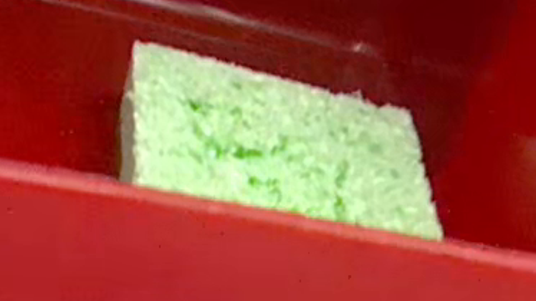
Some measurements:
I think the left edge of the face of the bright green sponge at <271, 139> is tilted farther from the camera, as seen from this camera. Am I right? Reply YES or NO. NO
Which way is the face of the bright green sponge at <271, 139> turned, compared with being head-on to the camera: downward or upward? Upward
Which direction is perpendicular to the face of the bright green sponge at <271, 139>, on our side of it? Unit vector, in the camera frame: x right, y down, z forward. [0.30, -0.80, -0.52]
